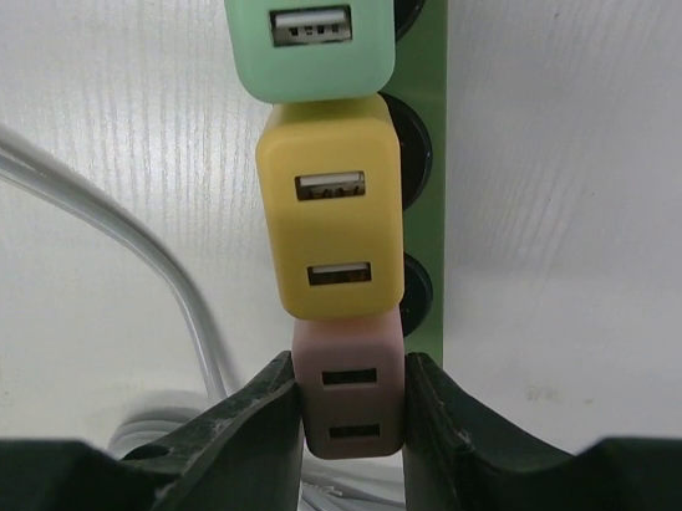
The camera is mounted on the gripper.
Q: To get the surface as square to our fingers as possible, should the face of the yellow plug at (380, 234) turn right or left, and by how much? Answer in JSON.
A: {"turn": "none", "degrees": 0}
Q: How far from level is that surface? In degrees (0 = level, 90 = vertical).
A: 5 degrees
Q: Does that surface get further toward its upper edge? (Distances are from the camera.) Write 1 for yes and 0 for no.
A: 0
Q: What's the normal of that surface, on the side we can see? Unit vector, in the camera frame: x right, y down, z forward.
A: [-0.04, 0.47, -0.88]
